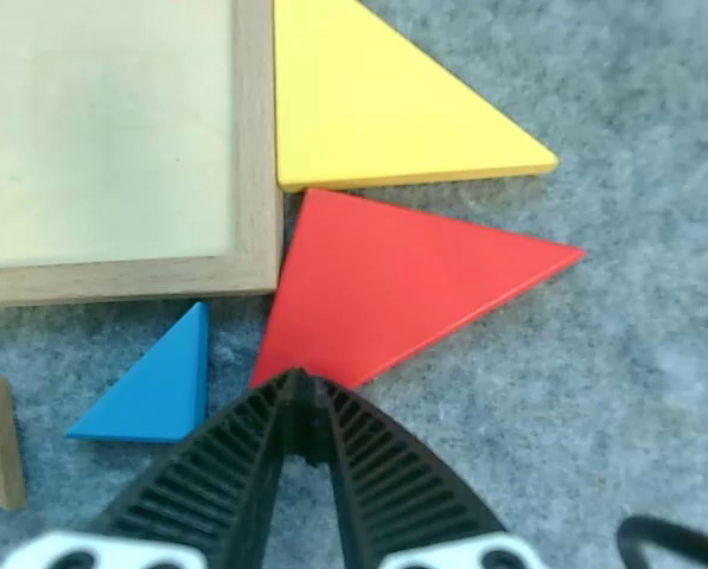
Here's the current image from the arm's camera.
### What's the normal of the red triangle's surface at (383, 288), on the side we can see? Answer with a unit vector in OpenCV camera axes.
(-0.10, -0.15, -0.98)

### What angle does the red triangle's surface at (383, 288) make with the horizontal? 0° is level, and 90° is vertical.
2 degrees

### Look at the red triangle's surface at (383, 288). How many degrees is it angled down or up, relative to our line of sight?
8 degrees up

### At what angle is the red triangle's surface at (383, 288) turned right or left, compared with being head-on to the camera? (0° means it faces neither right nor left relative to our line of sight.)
3 degrees left

